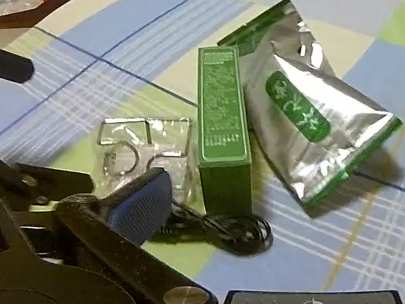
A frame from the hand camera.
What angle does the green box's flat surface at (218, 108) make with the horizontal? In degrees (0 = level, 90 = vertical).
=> 1 deg.
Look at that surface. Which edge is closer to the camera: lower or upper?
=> Lower.
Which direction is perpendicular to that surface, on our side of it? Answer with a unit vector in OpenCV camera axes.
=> x=-0.10, y=-0.66, z=-0.75
